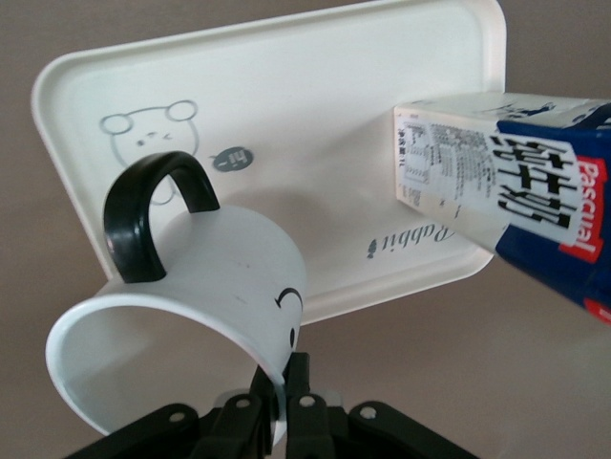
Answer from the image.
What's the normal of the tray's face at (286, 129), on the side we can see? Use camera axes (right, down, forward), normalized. [0.21, 0.35, -0.91]
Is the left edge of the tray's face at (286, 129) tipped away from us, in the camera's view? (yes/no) no
